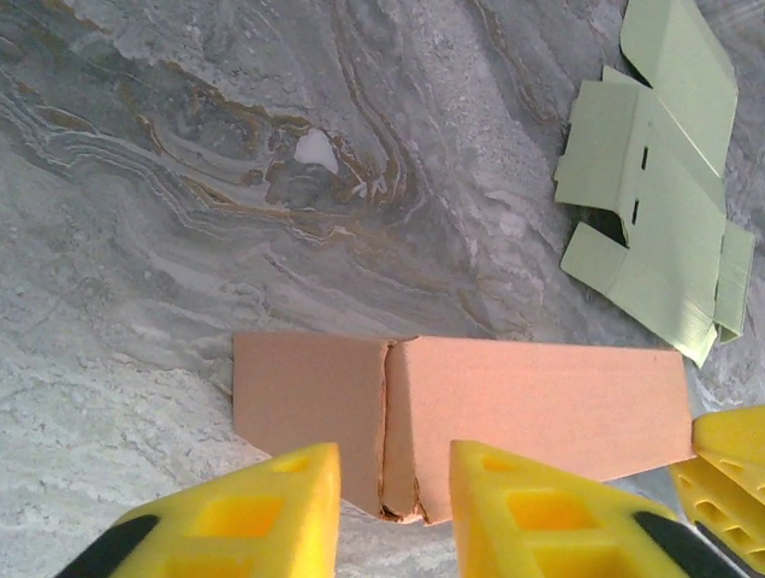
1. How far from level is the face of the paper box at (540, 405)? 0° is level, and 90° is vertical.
10°
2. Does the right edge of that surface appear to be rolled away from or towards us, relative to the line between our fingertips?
away
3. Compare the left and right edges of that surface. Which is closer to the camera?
left
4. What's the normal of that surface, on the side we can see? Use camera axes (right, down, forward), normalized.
x=0.56, y=-0.21, z=-0.80
